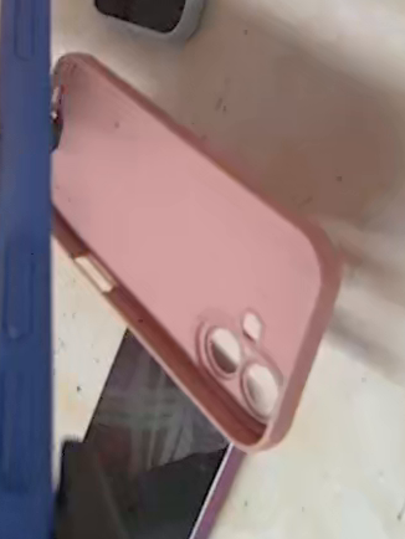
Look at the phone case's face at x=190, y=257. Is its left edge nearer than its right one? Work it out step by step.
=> Normal (right, down, forward): (-0.73, 0.12, -0.68)
Result: nope
